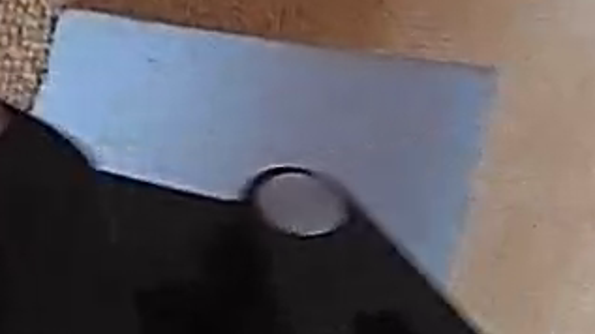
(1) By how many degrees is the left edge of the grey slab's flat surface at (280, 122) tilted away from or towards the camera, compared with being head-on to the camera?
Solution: 2 degrees away from the camera.
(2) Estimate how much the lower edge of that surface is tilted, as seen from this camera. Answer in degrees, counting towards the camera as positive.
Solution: -1
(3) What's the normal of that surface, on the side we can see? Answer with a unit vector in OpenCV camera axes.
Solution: x=-0.01, y=0.06, z=-1.00
